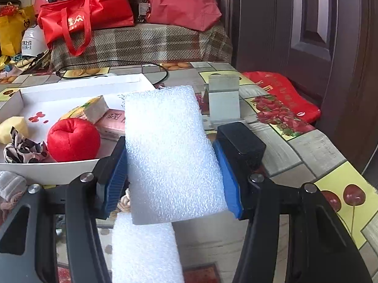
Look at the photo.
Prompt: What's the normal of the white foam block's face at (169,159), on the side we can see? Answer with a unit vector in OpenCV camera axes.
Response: (0.05, -0.35, -0.94)

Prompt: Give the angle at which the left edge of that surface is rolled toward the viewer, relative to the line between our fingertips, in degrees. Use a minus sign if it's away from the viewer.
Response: -2

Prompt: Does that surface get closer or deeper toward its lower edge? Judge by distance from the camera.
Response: Closer.

